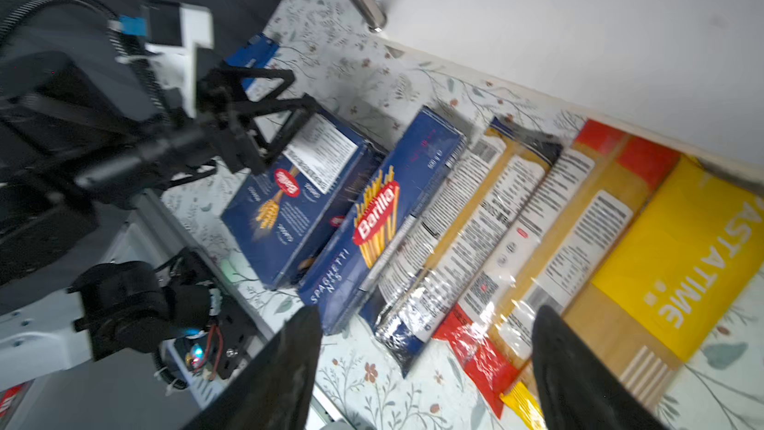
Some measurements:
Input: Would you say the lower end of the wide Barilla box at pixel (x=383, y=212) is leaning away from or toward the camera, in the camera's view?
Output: away
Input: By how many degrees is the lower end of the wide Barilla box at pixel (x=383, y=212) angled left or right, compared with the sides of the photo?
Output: left by 35 deg
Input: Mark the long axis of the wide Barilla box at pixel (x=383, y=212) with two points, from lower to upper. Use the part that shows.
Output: (x=308, y=319) and (x=447, y=120)
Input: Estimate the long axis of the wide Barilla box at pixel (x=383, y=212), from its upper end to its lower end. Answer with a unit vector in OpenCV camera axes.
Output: (-0.59, 0.79, 0.18)
